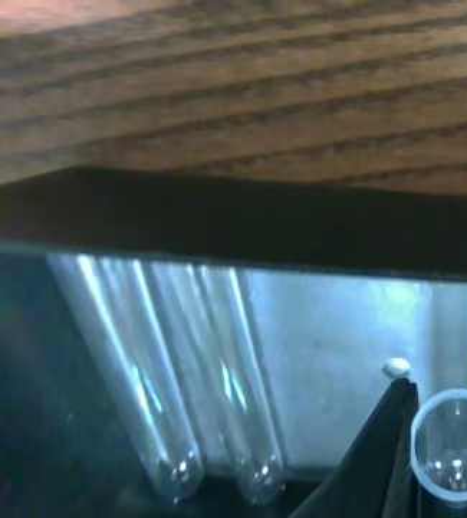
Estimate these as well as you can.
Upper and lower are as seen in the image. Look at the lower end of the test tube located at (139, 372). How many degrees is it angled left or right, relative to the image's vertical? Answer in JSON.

{"direction": "right", "degrees": 22}

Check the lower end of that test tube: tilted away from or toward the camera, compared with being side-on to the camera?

Away.

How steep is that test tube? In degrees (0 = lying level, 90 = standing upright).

1 degree.

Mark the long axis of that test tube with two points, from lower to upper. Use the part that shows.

(188, 496) and (89, 247)

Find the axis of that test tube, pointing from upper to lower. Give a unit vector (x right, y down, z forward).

x=0.16, y=0.85, z=0.51

